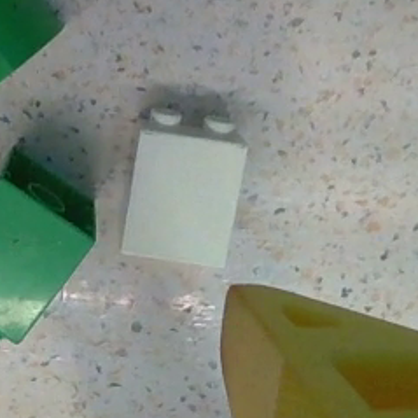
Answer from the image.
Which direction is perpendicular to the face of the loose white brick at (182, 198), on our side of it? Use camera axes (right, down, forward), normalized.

[0.15, 0.35, -0.93]

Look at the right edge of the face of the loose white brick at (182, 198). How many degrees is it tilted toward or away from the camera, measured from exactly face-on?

7° away from the camera

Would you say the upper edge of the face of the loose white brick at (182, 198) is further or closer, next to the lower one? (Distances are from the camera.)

closer

